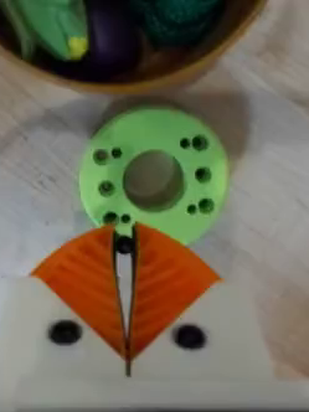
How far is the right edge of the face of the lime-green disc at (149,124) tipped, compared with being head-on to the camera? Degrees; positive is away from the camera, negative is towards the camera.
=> 6
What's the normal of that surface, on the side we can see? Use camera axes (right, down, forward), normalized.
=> [0.12, 0.18, -0.98]
